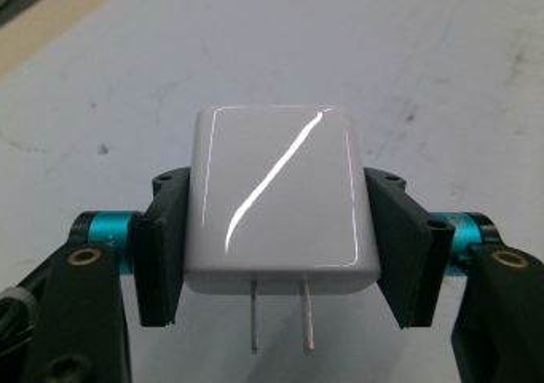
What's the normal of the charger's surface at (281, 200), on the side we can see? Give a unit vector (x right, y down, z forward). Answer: x=0.05, y=-0.48, z=-0.87
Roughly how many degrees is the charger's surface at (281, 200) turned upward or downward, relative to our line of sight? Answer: 28° up
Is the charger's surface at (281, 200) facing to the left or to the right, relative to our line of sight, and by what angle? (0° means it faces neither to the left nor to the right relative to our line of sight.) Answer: 5° right
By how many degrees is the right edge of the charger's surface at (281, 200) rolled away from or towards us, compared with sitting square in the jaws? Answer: 1° towards
